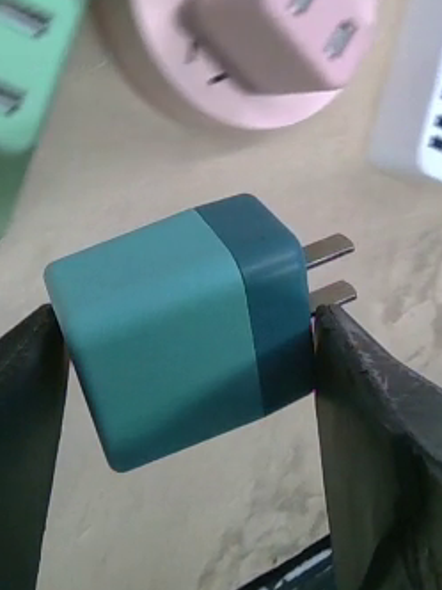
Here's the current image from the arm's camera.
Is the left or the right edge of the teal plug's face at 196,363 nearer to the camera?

The left edge

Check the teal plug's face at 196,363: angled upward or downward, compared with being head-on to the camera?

Downward

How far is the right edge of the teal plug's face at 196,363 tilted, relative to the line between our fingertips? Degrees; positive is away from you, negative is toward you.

18

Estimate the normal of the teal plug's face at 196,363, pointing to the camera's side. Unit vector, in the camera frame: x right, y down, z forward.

[0.31, 0.54, -0.78]

